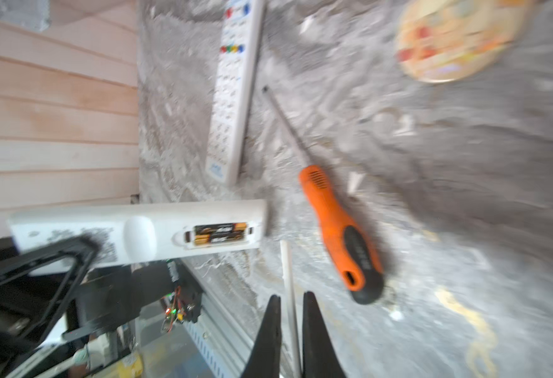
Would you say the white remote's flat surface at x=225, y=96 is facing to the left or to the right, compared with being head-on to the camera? Left
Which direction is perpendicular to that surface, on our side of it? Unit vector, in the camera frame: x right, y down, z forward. (-0.69, 0.06, -0.73)
